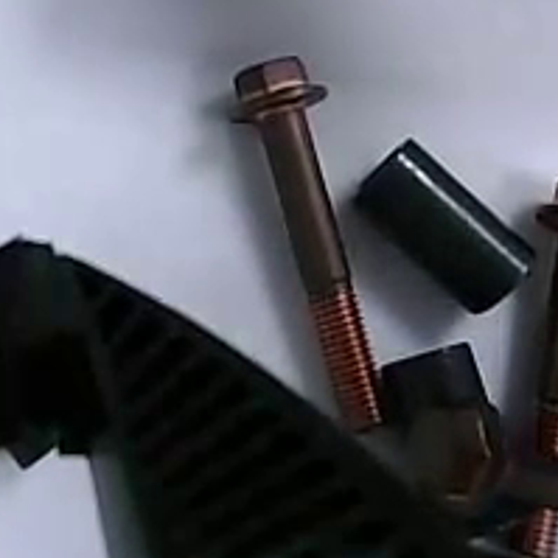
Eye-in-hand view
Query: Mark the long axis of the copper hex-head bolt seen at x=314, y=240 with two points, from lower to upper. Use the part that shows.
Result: x=367, y=428 and x=265, y=61
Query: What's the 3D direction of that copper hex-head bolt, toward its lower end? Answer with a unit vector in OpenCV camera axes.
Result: x=0.25, y=0.97, z=0.01
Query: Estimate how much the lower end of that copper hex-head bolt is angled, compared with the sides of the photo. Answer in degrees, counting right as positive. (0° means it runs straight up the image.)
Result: 15
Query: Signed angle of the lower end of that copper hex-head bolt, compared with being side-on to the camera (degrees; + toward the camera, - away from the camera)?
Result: 1
